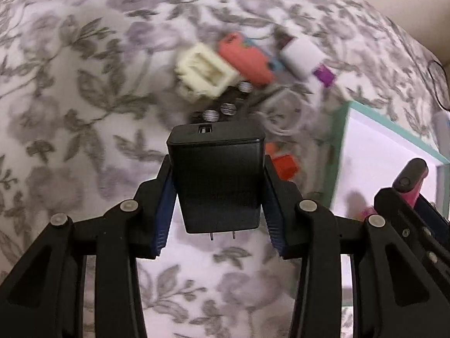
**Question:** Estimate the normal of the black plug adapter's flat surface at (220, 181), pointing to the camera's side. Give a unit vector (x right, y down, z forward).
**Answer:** [0.05, 0.53, -0.85]

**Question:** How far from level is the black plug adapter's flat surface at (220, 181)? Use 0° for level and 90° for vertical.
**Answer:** 41°

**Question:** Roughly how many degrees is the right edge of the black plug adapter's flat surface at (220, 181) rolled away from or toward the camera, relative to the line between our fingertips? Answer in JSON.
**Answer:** {"direction": "none", "degrees": 0}

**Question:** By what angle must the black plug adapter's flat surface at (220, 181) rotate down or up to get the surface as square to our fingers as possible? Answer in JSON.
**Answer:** {"turn": "none", "degrees": 0}

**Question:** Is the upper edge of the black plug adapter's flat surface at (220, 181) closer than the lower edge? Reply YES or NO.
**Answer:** YES

